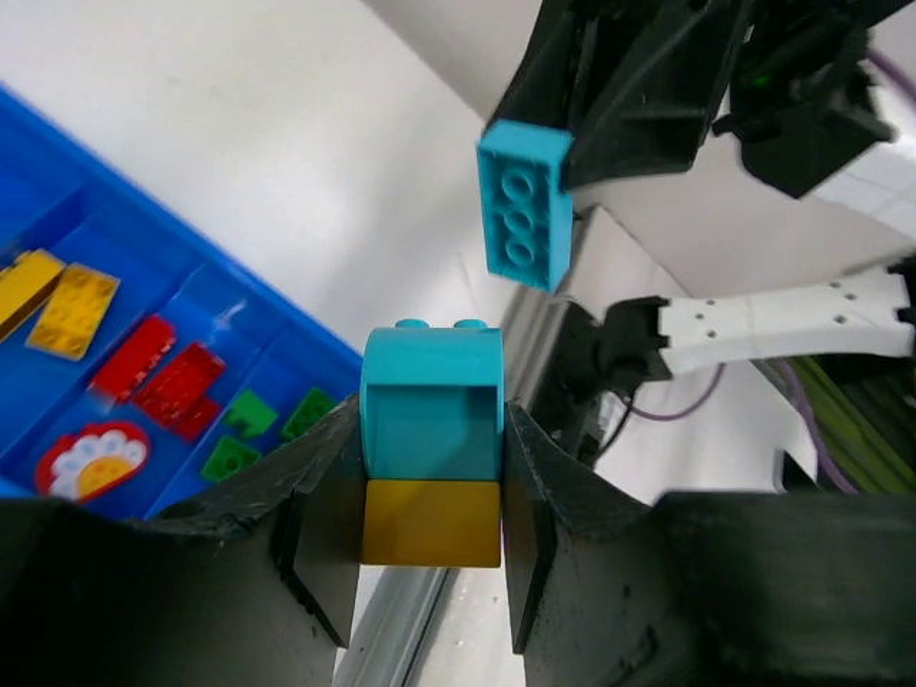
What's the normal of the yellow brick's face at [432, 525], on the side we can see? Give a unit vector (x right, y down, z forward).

(-0.07, -0.12, -0.99)

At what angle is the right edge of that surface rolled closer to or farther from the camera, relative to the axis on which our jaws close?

4 degrees closer

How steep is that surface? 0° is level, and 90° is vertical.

41 degrees

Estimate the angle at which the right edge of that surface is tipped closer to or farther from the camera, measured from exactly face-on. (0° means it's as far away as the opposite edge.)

7 degrees closer

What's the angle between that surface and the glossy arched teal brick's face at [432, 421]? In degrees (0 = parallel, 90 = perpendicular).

4 degrees

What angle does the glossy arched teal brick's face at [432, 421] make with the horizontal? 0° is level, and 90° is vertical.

41 degrees

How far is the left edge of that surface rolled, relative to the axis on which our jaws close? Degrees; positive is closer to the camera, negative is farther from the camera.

-2

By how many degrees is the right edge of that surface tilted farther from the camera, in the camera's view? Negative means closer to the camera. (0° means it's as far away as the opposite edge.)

-5

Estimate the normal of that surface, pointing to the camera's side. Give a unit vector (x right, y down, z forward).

(-0.04, -0.05, -1.00)

